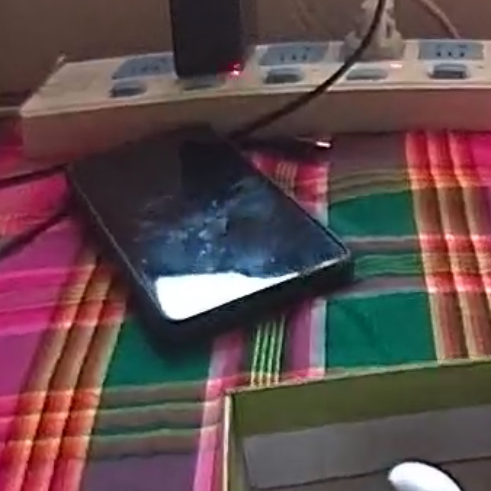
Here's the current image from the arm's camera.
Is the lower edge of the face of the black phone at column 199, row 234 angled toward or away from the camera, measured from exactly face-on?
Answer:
Toward.
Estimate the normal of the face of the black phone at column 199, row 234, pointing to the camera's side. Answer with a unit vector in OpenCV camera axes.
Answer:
x=-0.12, y=-0.85, z=-0.51
